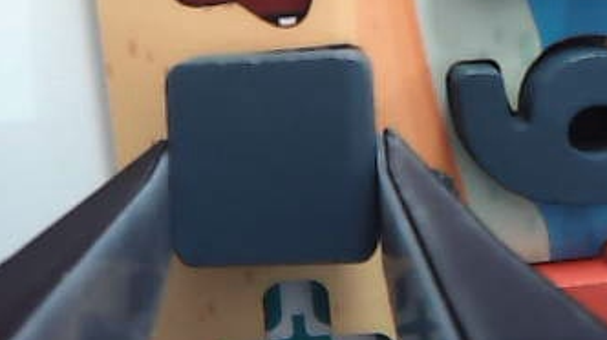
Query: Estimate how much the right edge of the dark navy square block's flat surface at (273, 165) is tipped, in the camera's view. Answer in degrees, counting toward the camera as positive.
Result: 7
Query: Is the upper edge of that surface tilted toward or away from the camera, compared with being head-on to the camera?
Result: toward the camera
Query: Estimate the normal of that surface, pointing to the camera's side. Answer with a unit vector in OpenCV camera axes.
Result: (-0.09, 0.22, -0.97)
